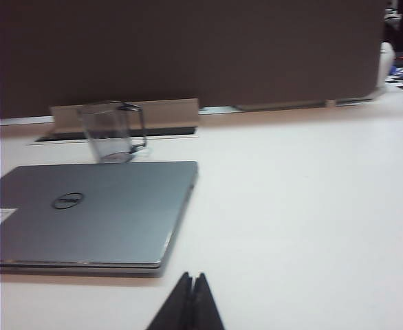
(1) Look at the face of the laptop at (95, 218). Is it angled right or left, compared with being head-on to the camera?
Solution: Left
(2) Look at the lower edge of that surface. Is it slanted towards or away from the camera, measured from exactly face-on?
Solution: Towards
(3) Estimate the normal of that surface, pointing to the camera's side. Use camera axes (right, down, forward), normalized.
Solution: [-0.11, -0.88, -0.45]
